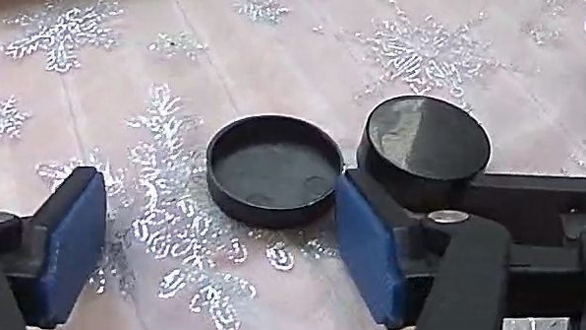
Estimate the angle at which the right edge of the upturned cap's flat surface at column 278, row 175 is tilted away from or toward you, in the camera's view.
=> Away by 4 deg
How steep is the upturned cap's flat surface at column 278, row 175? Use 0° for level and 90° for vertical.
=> 2 deg
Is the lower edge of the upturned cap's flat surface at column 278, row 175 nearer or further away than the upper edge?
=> Nearer
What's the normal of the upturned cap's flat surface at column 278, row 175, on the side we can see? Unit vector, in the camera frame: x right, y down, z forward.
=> (0.06, -0.72, -0.69)
